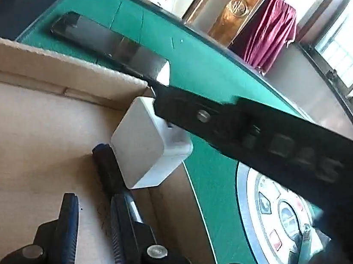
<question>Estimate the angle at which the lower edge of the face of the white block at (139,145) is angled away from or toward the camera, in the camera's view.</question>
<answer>2° away.</answer>
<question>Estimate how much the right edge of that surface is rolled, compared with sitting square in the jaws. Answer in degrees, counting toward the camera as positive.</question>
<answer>59</answer>
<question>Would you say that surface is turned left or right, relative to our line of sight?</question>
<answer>Left.</answer>
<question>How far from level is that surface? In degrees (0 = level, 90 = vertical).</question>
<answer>89°.</answer>
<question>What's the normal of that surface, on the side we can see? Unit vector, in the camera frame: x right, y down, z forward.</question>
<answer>(-0.65, 0.00, -0.76)</answer>
